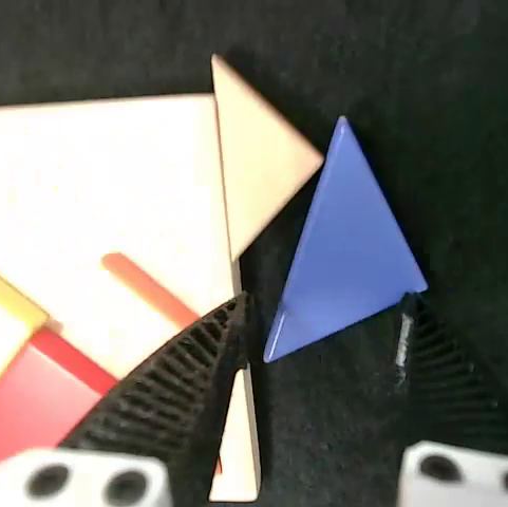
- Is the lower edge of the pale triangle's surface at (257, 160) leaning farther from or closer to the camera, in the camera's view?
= farther
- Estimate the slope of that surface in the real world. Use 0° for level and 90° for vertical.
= 3 degrees
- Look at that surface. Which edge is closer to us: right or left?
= right
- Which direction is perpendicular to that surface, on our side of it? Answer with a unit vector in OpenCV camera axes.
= x=-0.18, y=0.36, z=-0.92
